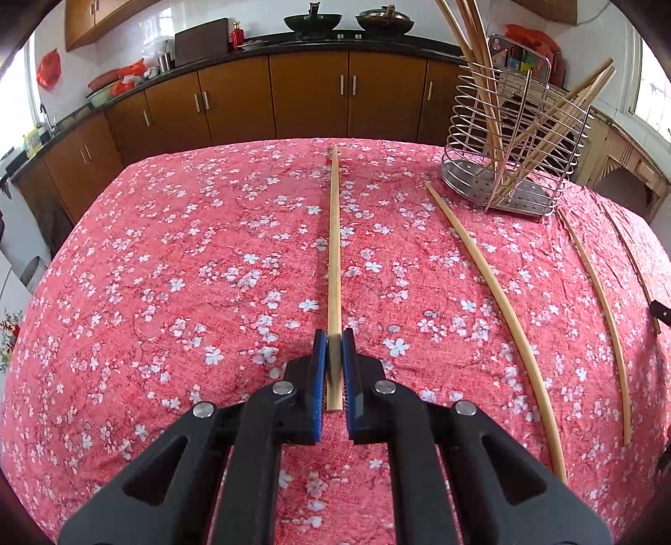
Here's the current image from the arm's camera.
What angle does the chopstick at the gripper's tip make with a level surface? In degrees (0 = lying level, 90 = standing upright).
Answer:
1 degree
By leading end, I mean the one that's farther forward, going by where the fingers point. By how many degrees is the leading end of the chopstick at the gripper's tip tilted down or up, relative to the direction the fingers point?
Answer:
37 degrees up
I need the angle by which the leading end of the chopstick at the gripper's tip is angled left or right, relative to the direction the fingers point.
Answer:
0 degrees
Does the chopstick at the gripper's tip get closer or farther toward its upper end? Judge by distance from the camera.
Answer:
farther
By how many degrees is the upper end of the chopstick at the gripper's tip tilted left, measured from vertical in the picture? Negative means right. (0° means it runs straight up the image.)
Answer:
0
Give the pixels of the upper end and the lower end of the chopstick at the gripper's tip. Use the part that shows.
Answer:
(334, 145) and (334, 410)
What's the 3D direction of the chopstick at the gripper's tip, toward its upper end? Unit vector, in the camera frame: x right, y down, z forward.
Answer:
(0.00, -0.79, 0.62)
